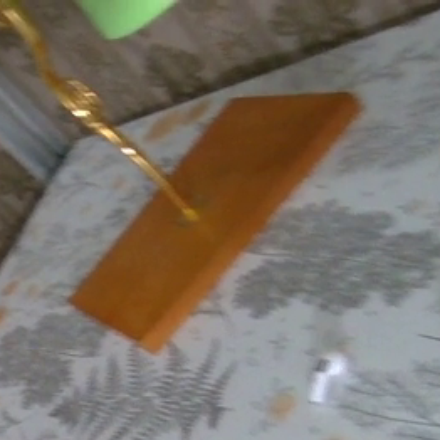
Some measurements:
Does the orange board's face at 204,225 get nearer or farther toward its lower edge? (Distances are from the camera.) nearer
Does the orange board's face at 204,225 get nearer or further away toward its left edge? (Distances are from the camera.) further away
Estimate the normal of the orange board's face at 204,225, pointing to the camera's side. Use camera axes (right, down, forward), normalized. x=-0.53, y=-0.63, z=-0.56
